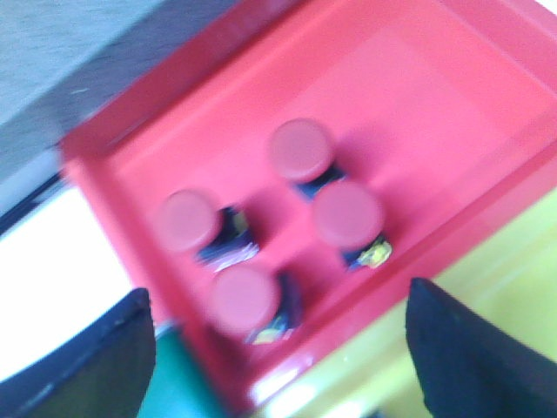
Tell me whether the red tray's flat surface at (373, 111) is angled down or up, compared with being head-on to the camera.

Up

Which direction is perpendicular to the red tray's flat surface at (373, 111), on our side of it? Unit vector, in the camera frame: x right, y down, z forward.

x=-0.24, y=-0.27, z=-0.93

